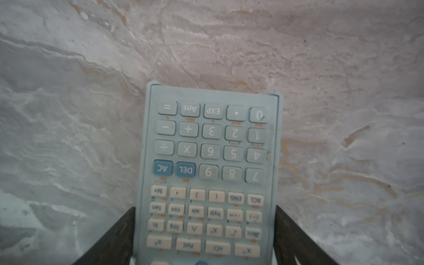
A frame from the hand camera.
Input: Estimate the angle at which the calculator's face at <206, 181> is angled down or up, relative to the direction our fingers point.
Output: 29° up
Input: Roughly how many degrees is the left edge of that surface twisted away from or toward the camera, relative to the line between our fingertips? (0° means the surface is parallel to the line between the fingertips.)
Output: 0°
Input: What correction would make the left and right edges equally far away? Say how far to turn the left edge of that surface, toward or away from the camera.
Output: turn it 2° away from the camera
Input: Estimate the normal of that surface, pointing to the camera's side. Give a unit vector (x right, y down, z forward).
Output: x=0.07, y=-0.01, z=-1.00
